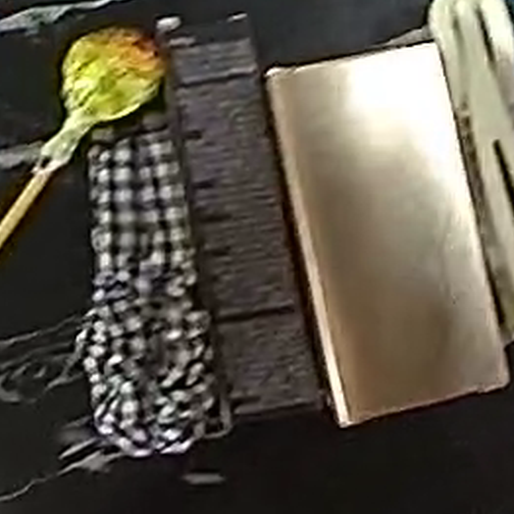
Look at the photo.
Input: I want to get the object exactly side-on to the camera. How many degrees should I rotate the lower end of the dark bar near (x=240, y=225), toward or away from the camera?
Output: Turn it 3° toward the camera.
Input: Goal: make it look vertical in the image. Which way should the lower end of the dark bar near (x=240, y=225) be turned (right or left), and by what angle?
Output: Turn it 11° left.
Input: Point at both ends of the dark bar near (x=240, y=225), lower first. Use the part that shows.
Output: (x=278, y=420) and (x=204, y=27)
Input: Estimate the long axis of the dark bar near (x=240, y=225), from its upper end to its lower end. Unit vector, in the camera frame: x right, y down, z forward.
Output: [0.18, 0.98, 0.07]
